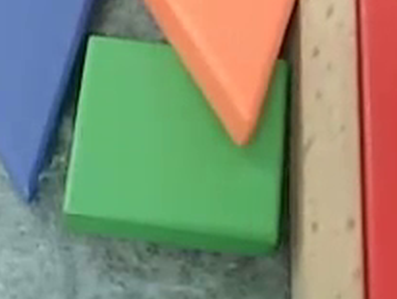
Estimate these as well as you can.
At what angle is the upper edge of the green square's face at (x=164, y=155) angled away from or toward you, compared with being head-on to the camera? 22° away
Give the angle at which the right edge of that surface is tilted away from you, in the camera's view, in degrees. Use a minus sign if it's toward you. 8
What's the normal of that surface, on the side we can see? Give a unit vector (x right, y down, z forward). (0.17, -0.37, -0.91)
